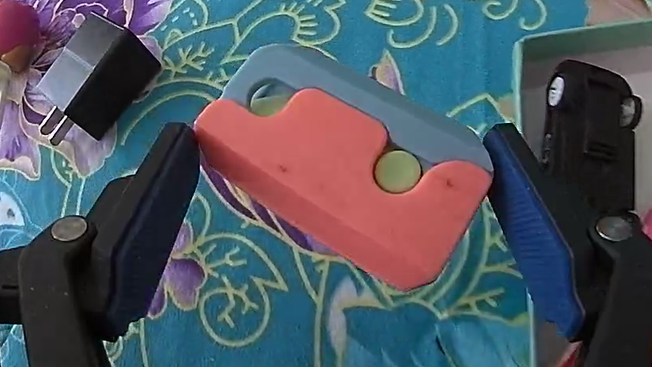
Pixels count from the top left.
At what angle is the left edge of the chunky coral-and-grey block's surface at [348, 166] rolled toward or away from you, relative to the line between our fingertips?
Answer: 8 degrees away
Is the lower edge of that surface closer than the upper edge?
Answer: yes
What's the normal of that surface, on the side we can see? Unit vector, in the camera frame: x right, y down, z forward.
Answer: (-0.15, -0.31, -0.94)
